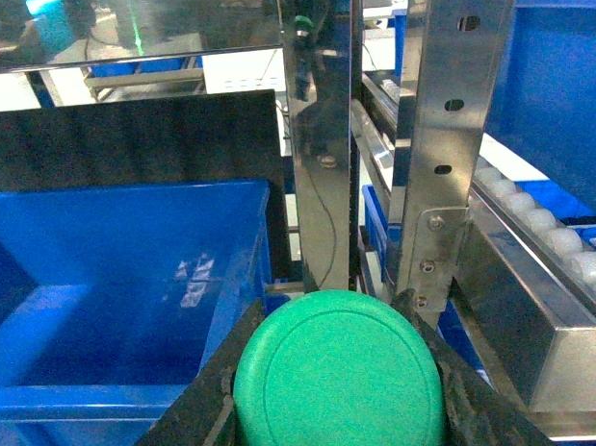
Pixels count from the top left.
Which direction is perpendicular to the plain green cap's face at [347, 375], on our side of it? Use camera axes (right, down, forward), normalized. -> (0.06, -0.37, -0.93)
